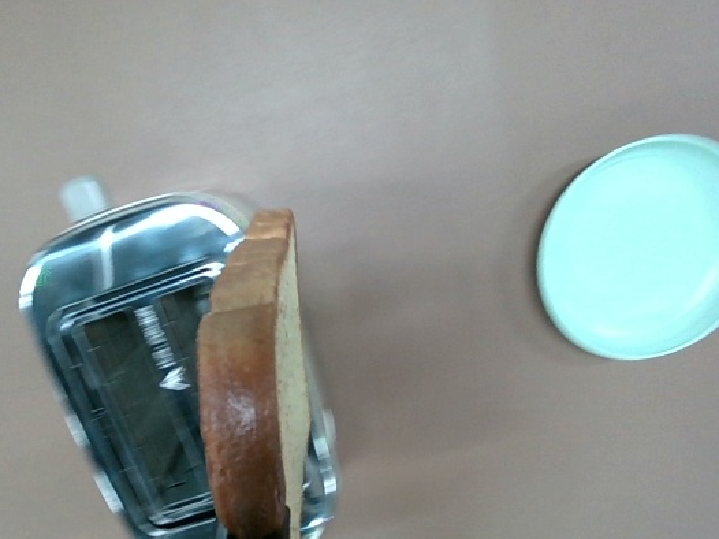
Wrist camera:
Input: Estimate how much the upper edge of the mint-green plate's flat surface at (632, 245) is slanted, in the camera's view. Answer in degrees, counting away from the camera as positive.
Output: -8
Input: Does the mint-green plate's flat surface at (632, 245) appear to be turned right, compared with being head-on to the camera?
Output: yep
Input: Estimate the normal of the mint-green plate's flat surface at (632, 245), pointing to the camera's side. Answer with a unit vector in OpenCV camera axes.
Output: (0.13, 0.14, -0.98)
